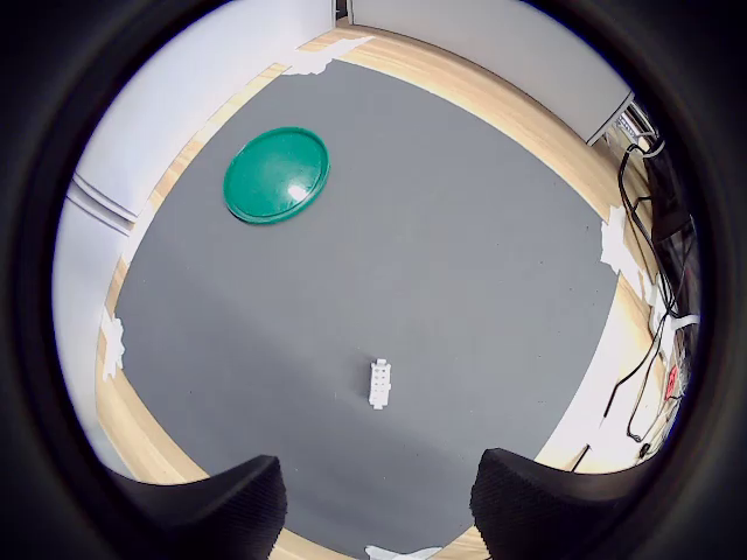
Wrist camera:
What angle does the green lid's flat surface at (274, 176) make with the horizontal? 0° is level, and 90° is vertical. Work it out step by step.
Normal (right, down, forward): [0.00, -0.17, -0.99]
Up: [-0.01, -0.18, -0.98]
Result: 1°
